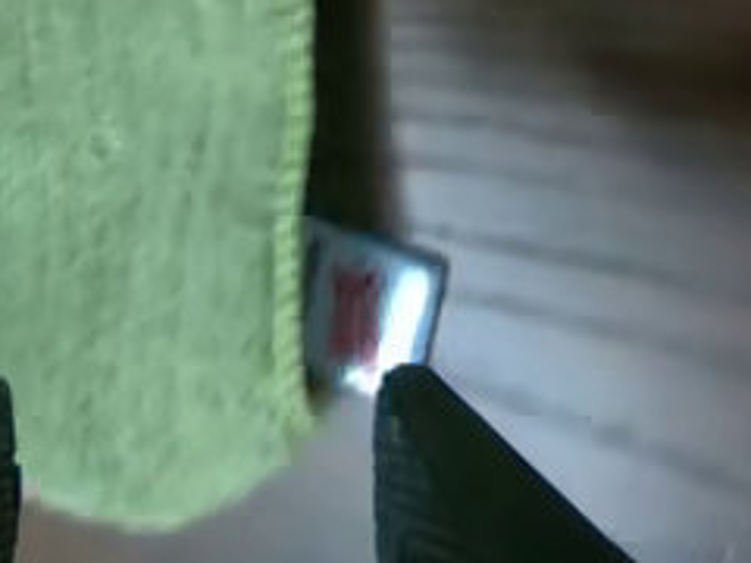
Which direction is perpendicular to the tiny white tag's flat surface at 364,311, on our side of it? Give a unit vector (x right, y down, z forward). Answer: (-0.36, 0.42, -0.83)
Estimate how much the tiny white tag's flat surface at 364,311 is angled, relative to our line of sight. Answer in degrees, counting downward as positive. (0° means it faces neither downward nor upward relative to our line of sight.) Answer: 28
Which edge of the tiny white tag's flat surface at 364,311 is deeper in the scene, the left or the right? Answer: left
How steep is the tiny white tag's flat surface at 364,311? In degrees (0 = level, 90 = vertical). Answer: 0°
